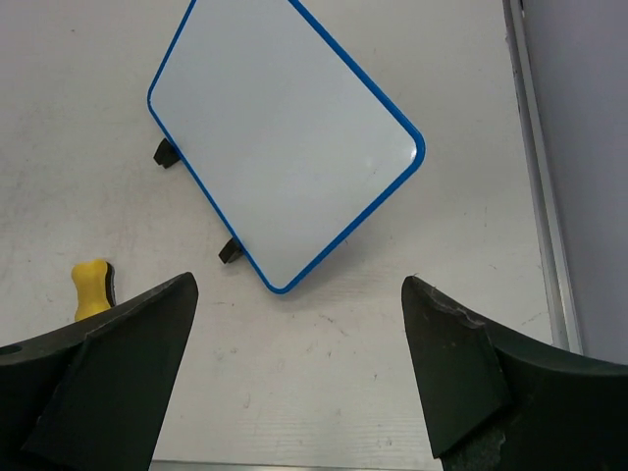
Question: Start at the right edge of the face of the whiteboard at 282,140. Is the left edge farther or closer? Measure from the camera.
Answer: farther

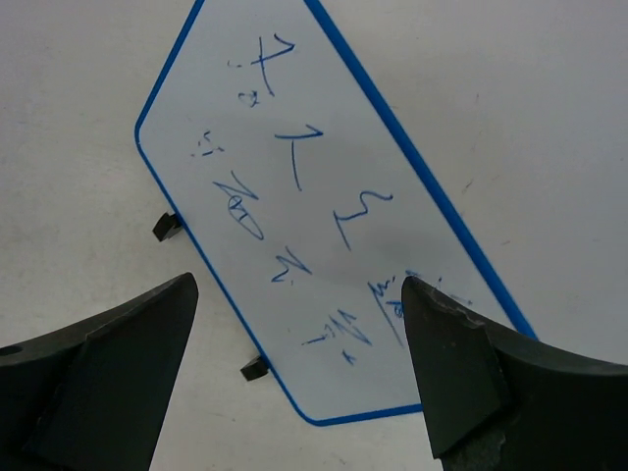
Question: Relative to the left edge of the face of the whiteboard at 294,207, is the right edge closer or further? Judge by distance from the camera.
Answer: closer

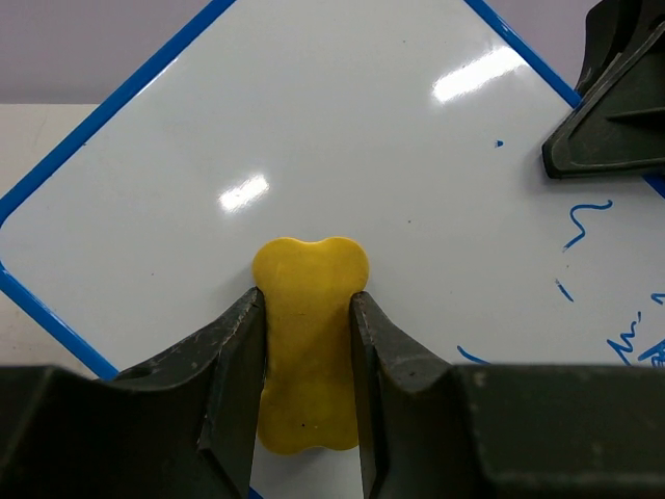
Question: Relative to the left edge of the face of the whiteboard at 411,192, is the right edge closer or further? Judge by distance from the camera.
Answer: further

